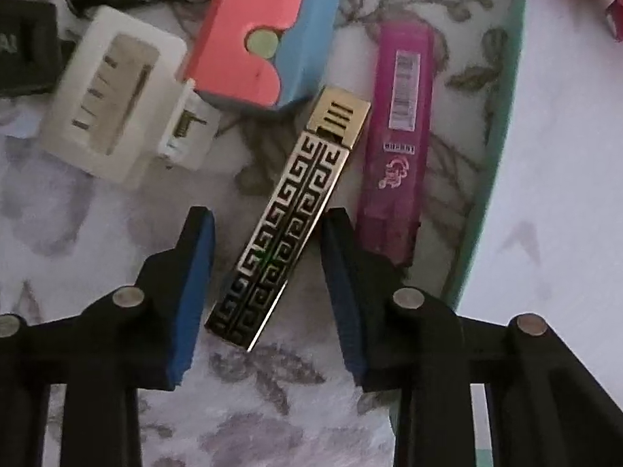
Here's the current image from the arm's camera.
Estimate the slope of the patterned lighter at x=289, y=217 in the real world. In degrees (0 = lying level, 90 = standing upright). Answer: 6 deg
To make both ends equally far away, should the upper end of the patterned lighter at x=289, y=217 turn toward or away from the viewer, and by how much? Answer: Turn it away from the viewer by 6 deg
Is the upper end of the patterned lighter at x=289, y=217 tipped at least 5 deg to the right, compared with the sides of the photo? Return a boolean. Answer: True
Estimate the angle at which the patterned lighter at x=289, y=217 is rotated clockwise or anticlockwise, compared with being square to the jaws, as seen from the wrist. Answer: Clockwise by 28 deg
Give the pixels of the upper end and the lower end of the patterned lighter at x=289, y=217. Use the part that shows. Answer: x=348, y=92 and x=225, y=340
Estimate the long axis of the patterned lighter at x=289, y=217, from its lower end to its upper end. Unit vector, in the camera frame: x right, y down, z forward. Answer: [0.44, -0.89, -0.10]
